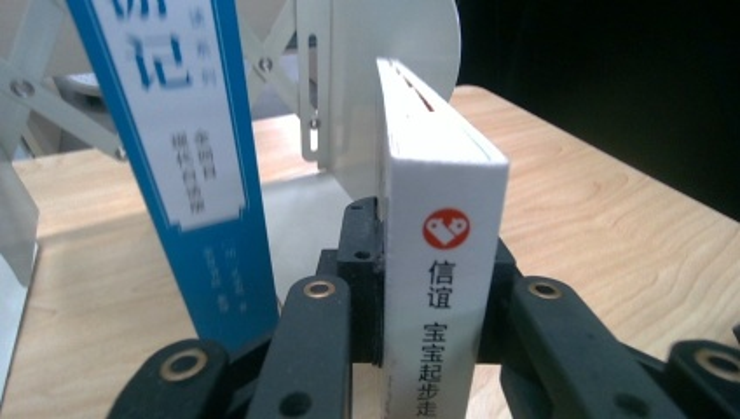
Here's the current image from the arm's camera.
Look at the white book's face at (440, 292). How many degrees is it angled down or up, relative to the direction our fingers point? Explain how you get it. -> Normal (right, down, forward): [-0.03, 0.42, -0.91]
Fingers: [0.00, -0.30, 0.95]
Result: Down by 8 deg.
